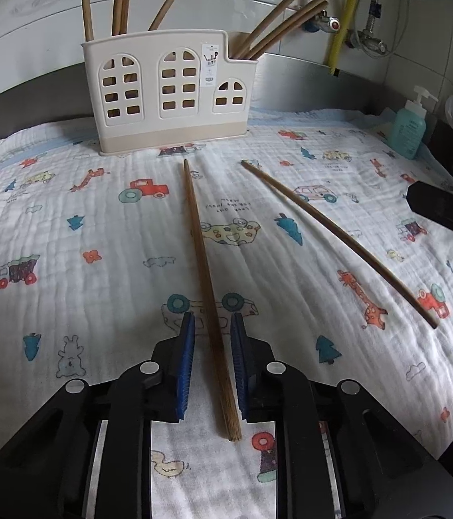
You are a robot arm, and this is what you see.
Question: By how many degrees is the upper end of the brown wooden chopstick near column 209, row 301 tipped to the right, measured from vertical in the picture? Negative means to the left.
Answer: -10

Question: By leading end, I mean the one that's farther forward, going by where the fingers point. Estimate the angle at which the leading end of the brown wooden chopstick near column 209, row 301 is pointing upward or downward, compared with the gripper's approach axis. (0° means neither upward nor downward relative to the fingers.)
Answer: Up by 38°.

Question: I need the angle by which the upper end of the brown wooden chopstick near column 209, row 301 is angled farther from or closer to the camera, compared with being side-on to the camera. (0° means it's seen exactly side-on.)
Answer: Farther by 39°.

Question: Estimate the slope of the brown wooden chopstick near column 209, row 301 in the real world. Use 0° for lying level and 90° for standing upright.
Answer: 1°.

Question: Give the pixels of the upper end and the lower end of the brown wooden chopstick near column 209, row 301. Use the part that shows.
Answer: column 185, row 159 and column 235, row 441

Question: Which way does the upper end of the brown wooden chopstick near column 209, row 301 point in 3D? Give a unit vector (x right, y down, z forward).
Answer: (-0.20, -0.79, 0.58)

